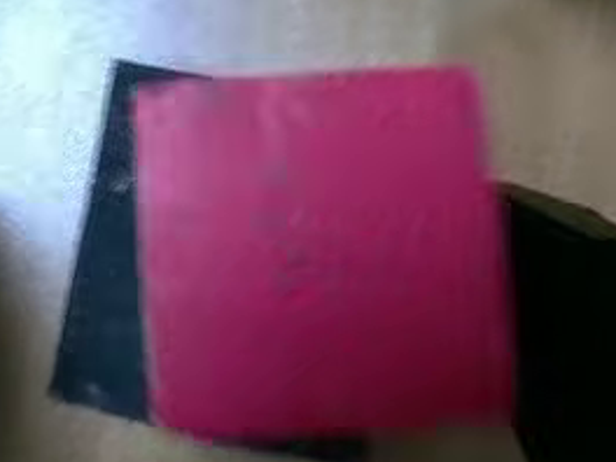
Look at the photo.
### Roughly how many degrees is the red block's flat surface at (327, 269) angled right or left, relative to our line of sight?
Right by 9°

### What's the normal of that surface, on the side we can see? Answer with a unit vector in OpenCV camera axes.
x=0.14, y=-0.02, z=-0.99

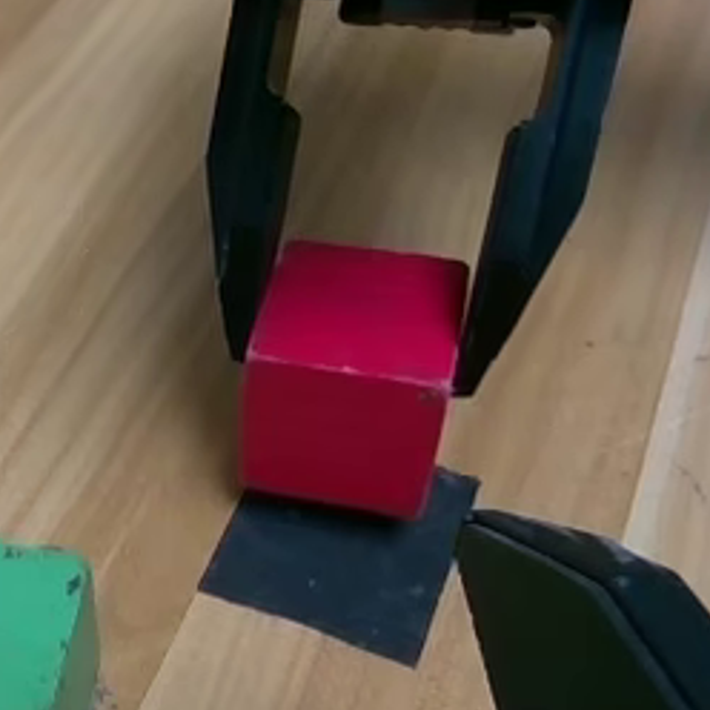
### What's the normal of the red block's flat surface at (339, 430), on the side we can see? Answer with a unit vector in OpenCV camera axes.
x=-0.15, y=0.64, z=-0.75

